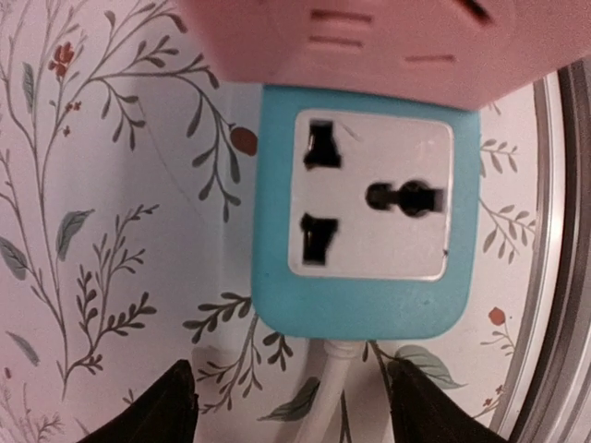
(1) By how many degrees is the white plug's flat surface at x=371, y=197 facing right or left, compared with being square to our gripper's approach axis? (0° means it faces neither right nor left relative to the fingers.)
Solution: 0°
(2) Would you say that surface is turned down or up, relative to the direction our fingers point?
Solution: Up
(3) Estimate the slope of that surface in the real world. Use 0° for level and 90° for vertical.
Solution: 3°
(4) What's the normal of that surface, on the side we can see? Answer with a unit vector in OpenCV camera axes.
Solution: [0.01, 0.07, -1.00]
